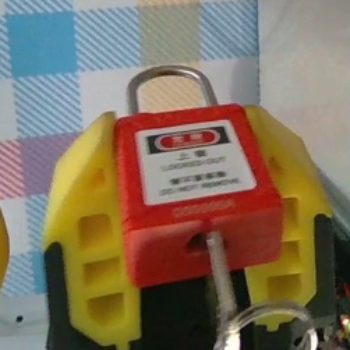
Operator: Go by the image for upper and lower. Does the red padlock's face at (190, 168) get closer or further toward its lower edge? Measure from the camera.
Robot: Closer
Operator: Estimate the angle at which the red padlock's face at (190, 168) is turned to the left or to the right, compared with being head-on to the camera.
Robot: To the left by 4 degrees
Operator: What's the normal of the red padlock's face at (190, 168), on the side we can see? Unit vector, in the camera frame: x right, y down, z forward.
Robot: x=-0.06, y=-0.75, z=-0.66
